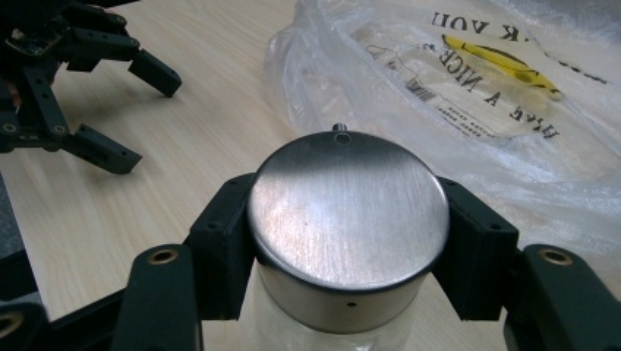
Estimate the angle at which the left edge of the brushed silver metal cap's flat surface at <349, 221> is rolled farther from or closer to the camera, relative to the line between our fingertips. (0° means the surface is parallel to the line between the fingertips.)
Closer by 1°.
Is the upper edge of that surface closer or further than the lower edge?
Further.
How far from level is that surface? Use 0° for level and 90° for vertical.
1°.
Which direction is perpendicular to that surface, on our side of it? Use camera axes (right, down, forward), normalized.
(0.03, -0.64, -0.77)
